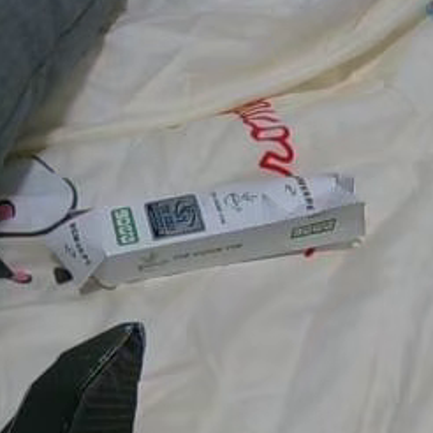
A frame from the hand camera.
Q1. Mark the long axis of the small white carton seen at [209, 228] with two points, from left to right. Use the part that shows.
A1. [50, 258] and [362, 199]

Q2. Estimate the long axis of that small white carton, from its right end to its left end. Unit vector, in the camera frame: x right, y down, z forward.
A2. [-0.97, 0.18, -0.16]

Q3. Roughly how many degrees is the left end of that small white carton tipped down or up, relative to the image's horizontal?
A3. 11° down

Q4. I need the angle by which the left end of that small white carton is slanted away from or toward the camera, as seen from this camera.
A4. 9° toward

